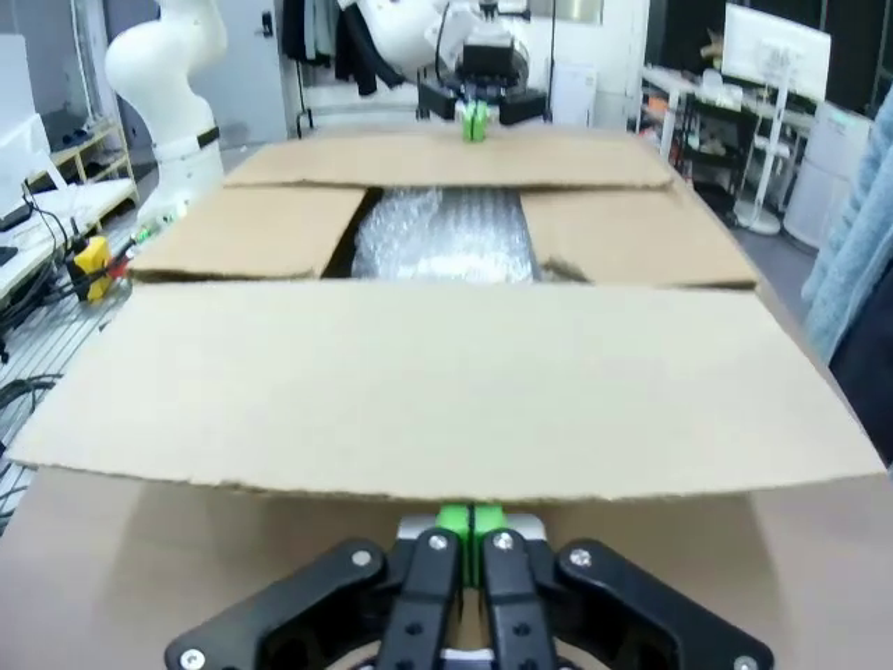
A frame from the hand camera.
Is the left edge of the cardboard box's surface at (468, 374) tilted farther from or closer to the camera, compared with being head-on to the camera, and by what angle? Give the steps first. Normal (right, down, forward): x=0.00, y=-0.82, z=-0.57
Result: Closer to the camera by 3°.
